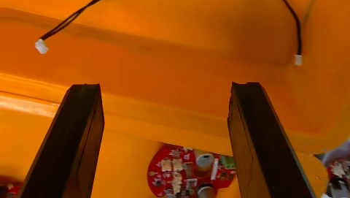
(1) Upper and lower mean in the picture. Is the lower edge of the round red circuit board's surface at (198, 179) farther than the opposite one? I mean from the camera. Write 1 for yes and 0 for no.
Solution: 1
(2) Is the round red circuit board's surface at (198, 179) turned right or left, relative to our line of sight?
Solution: right
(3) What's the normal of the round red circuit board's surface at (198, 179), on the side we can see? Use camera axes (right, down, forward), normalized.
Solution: x=0.16, y=0.68, z=-0.72
